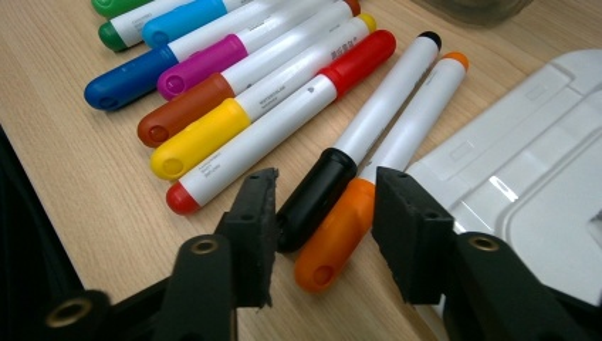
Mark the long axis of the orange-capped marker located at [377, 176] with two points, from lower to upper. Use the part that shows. [300, 286] and [460, 54]
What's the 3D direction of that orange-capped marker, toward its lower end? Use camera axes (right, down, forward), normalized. x=-0.59, y=0.72, z=-0.35
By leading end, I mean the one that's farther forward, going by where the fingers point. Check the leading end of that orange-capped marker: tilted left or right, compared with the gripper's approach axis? right
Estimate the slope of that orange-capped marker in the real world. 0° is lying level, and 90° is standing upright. 2 degrees
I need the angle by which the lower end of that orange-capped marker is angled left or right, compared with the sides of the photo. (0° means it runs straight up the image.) 35 degrees left
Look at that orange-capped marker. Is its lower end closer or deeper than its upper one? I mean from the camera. closer
